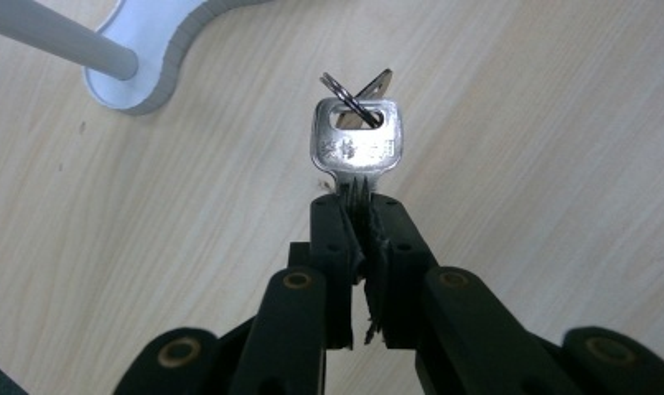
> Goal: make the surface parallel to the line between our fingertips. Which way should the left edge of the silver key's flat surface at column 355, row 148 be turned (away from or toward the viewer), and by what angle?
turn it 4 degrees toward the viewer
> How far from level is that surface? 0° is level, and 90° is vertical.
7 degrees
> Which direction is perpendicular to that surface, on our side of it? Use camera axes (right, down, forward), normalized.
x=-0.05, y=0.08, z=-1.00
